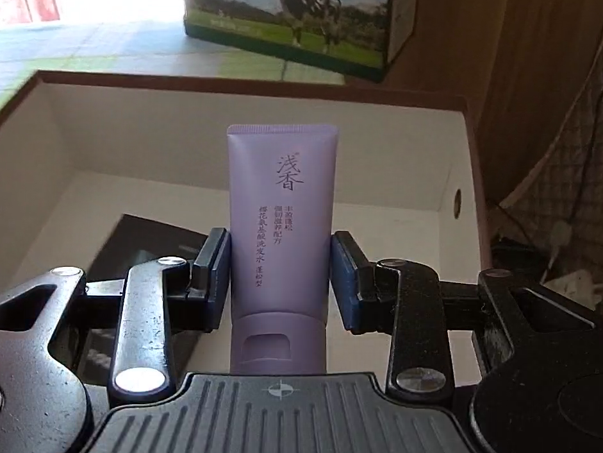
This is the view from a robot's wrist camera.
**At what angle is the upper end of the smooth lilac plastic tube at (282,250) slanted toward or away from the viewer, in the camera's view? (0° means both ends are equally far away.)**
7° toward the viewer

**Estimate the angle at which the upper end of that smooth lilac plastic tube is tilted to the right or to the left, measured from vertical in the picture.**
2° to the right

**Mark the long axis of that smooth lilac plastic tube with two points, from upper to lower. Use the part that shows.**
(286,124) and (278,375)

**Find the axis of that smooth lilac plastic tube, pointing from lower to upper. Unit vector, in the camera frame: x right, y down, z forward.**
(0.03, -1.00, -0.07)

